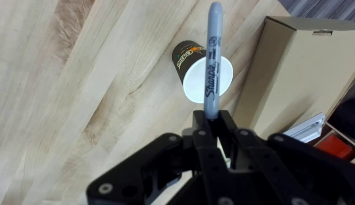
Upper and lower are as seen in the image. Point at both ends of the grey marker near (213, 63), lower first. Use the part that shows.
(210, 119) and (215, 2)
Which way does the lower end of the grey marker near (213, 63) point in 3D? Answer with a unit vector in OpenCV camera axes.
x=-0.01, y=0.98, z=0.18
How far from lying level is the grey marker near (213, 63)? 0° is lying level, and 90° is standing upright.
27 degrees
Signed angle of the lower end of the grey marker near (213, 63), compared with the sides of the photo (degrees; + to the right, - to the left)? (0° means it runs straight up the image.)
-2
